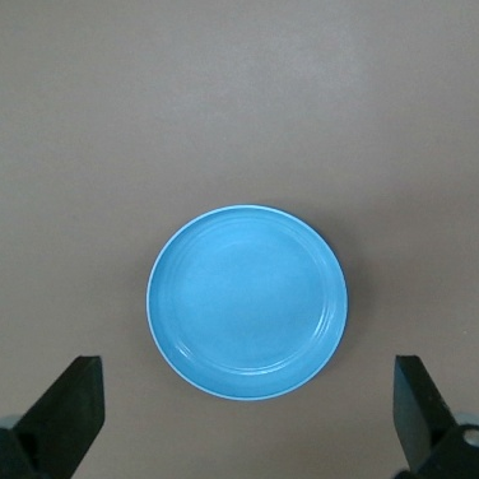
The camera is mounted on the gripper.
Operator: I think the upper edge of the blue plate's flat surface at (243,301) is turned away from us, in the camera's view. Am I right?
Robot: No
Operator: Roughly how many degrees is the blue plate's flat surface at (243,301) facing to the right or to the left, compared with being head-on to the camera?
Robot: To the left by 5°
